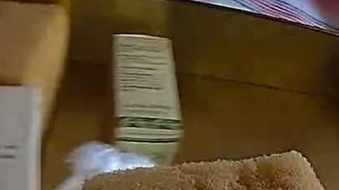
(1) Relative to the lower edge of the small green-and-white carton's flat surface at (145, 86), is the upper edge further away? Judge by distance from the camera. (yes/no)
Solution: Yes.
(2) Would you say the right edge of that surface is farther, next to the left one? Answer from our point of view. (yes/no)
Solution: Yes.
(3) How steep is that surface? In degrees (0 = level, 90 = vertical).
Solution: 1 degree.
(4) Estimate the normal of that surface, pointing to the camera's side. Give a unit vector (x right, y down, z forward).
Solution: (0.24, -0.68, -0.70)
